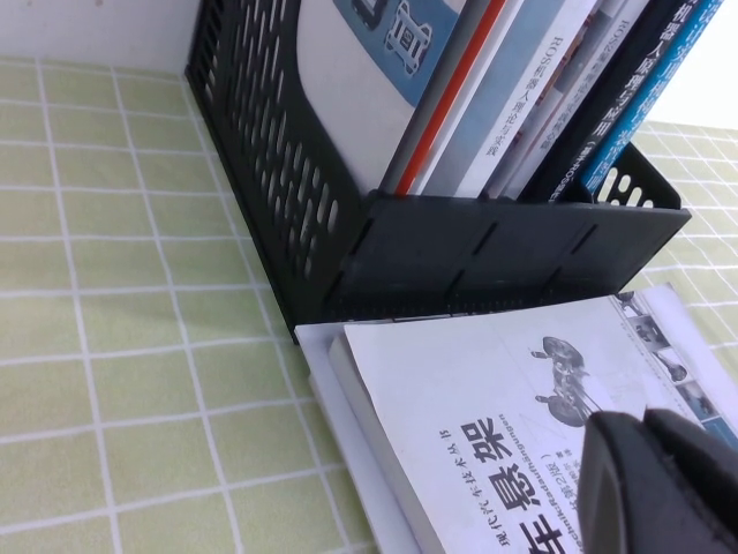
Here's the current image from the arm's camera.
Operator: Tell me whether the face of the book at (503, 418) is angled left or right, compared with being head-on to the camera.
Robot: right
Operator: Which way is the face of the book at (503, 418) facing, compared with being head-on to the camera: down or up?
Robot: up
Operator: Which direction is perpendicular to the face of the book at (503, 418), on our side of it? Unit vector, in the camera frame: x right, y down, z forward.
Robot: [0.36, -0.67, -0.65]
